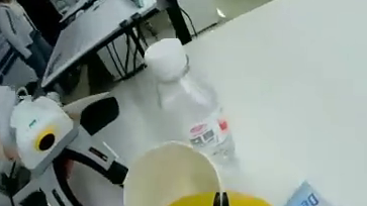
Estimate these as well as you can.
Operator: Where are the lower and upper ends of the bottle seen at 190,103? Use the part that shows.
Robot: 227,162 and 154,43
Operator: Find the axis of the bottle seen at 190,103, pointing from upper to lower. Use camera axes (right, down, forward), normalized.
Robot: [0.46, 0.73, 0.51]
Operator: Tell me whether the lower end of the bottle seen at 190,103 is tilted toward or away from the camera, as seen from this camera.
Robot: away from the camera
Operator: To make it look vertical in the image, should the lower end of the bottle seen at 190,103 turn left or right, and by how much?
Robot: turn it left by 32°
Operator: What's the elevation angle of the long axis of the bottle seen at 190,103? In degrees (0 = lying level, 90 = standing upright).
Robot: 77°
